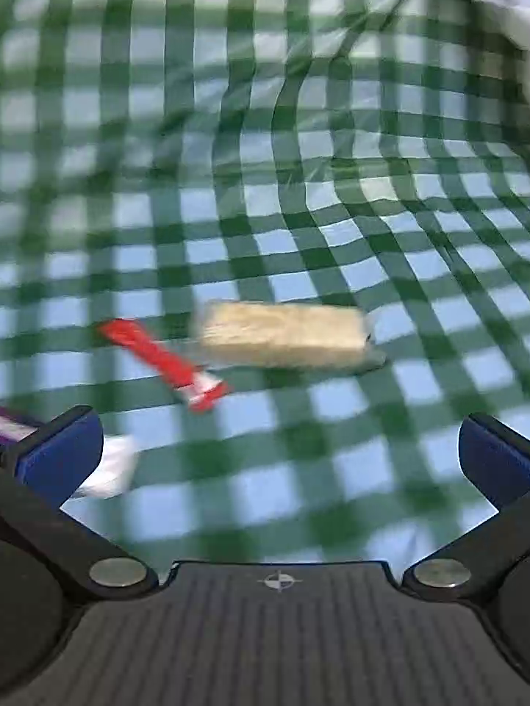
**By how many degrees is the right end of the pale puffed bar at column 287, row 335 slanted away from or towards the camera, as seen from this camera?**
2° away.

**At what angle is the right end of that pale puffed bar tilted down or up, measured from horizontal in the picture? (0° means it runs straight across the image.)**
5° down.

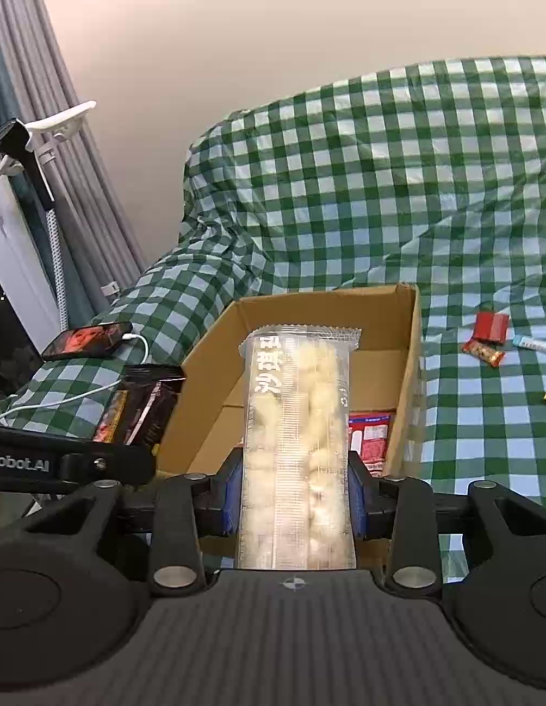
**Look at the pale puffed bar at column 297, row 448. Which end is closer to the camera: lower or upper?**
Lower.

